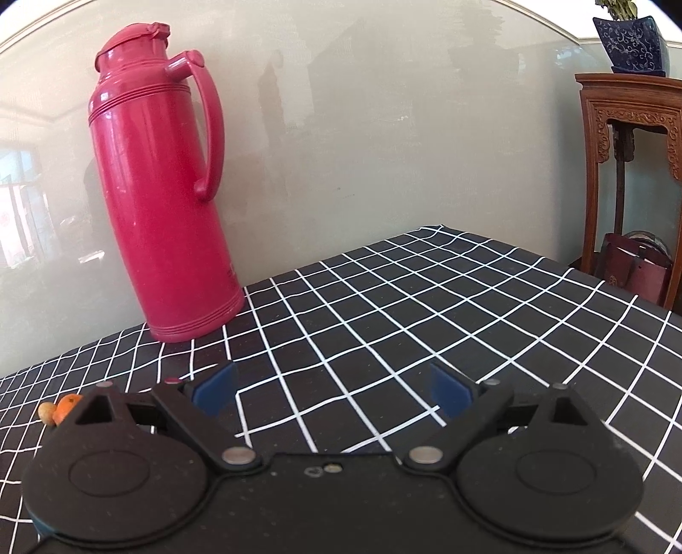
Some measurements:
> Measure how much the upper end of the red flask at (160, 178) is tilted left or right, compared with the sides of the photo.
left by 11°
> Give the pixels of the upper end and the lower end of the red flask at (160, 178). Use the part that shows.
(143, 21) and (204, 334)
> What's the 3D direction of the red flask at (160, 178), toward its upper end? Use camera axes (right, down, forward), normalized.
(-0.15, -0.93, -0.34)
